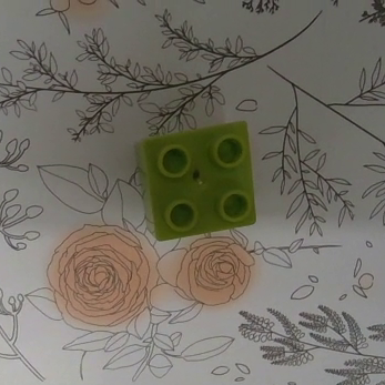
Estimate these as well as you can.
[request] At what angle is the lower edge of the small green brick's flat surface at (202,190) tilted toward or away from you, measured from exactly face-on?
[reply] 5 degrees away
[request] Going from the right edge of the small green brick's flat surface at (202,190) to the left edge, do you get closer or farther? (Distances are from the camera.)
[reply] Closer
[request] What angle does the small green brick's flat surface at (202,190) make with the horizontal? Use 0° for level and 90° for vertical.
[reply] 3 degrees
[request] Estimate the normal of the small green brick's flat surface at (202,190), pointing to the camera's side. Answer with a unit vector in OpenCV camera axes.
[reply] [0.20, 0.09, -0.98]
